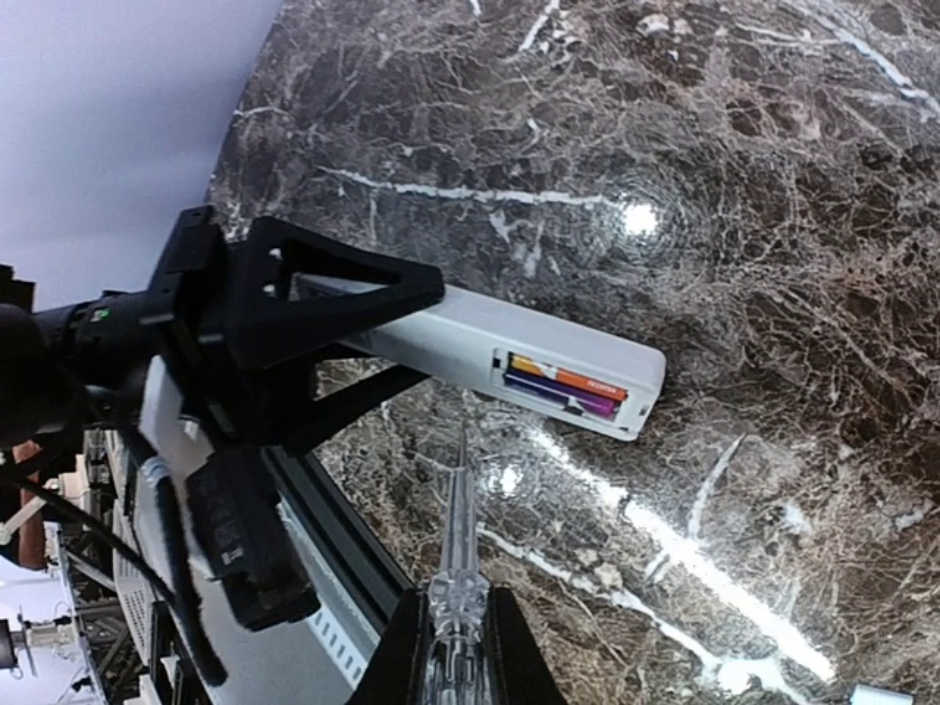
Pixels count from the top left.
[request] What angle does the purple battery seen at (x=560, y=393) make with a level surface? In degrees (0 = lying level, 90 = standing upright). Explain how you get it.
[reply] Ends: right (x=616, y=411); left (x=504, y=374)
Axis, left to right (right, down, forward): x=0.93, y=0.30, z=-0.22
Up: x=-0.64, y=-0.05, z=-0.77
Result: 26 degrees
